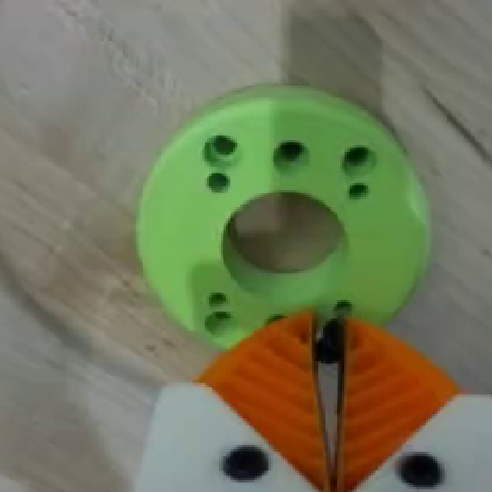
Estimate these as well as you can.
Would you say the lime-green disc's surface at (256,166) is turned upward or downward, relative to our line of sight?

Downward.

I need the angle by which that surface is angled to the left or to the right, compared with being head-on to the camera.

To the left by 3°.

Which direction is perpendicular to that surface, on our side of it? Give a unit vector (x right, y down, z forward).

(-0.06, 0.46, -0.89)

